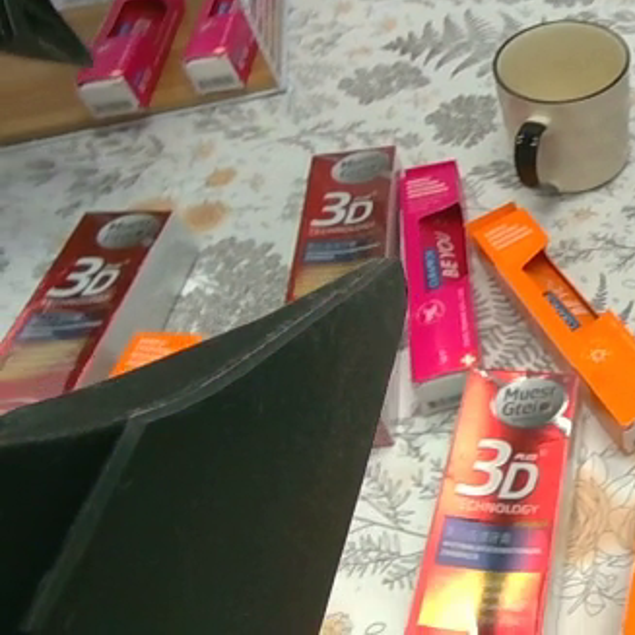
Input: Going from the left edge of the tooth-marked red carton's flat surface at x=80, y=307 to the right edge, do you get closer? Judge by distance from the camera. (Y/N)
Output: Y
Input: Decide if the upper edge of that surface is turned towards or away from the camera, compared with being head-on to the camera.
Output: Away.
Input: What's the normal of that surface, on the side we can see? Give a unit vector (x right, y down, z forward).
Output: x=-0.32, y=-0.59, z=-0.74
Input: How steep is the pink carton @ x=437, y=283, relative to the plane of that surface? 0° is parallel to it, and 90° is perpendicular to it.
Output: 3 degrees.
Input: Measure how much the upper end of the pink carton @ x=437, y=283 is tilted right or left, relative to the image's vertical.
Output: 5 degrees left.
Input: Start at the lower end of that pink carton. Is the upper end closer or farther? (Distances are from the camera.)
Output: Farther.
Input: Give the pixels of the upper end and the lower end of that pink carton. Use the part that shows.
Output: x=427, y=163 and x=448, y=407
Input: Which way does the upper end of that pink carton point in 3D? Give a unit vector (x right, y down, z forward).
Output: x=0.03, y=-0.76, z=0.65
